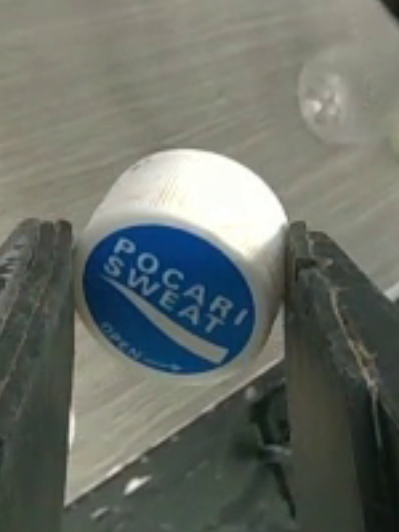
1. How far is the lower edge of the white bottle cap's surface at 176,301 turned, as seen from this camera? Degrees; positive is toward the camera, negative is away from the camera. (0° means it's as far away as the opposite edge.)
-27
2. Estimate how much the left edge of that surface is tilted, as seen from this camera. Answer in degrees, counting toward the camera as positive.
-19
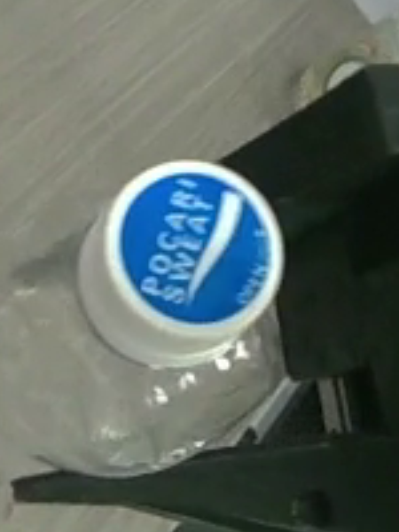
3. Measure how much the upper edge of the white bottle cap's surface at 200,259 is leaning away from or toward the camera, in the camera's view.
away by 14 deg
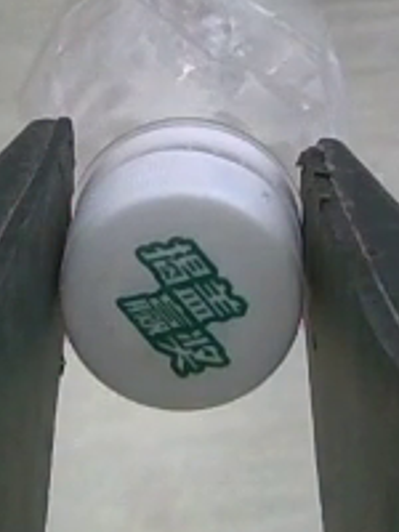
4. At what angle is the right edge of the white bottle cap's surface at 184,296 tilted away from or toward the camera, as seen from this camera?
toward by 1 deg
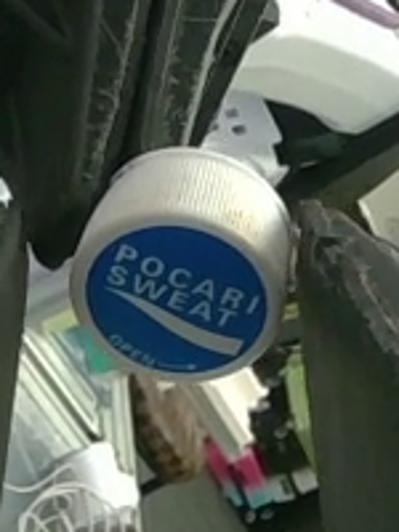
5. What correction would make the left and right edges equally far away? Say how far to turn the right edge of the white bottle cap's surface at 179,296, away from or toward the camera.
turn it away from the camera by 11 deg
